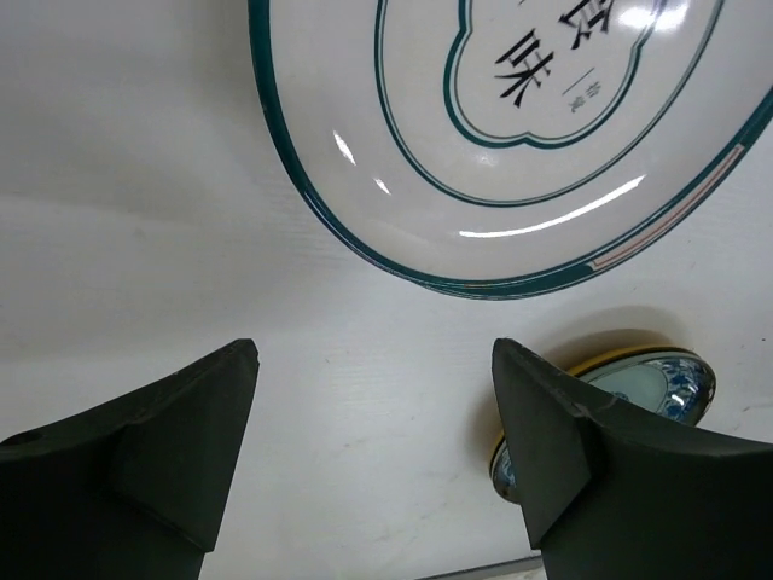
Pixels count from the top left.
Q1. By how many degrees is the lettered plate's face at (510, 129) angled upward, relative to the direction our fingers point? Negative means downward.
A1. 12

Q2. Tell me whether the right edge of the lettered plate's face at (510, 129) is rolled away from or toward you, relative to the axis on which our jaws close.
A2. away

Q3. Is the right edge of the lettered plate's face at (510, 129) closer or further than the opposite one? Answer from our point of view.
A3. further

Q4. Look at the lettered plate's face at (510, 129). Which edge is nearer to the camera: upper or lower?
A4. the upper edge

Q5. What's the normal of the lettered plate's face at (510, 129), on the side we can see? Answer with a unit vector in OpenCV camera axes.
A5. [0.24, 0.59, -0.77]

